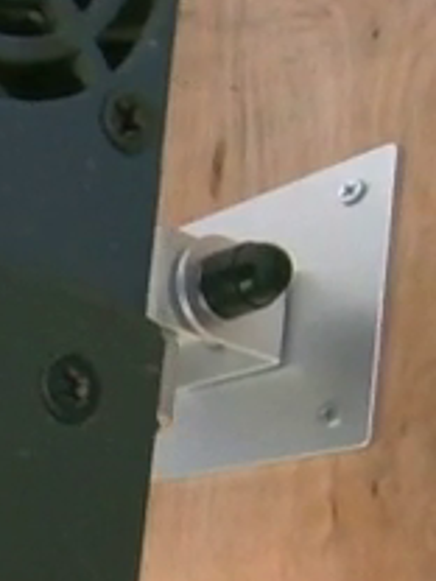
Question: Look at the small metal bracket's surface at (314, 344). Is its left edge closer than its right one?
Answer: No.

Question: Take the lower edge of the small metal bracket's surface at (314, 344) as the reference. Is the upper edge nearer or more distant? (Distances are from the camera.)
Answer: More distant.

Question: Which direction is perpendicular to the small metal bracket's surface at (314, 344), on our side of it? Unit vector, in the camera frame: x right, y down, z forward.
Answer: (-0.62, -0.32, -0.71)

